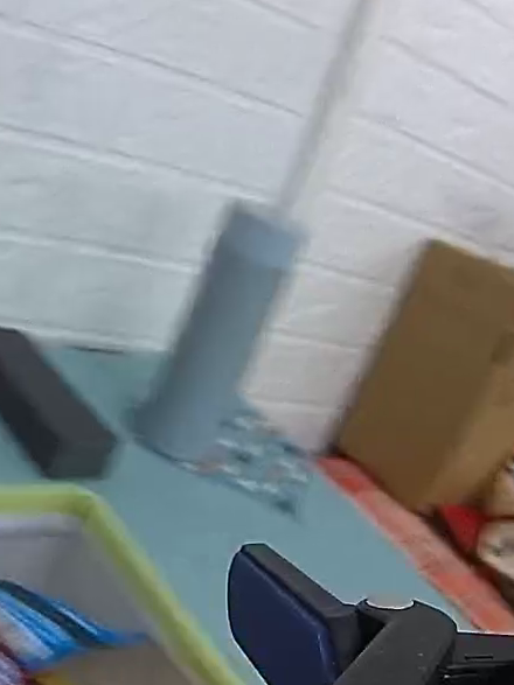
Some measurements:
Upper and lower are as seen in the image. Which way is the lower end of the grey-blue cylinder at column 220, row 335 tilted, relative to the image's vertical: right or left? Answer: Left
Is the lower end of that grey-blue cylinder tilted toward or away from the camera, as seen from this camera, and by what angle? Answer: Away from the camera by 17 degrees
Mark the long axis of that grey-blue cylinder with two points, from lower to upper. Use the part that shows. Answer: column 166, row 455 and column 271, row 213
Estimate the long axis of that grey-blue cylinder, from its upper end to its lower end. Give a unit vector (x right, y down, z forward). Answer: (-0.40, 0.87, 0.28)
